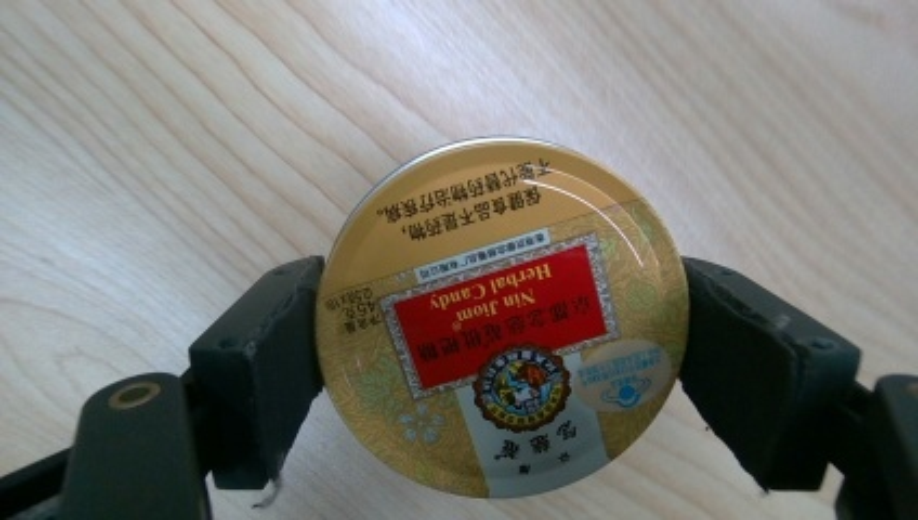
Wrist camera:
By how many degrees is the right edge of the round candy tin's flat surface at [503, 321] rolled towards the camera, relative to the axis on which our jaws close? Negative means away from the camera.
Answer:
-3
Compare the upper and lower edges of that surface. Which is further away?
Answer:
the lower edge
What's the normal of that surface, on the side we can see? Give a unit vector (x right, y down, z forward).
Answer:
(0.05, 0.18, -0.98)
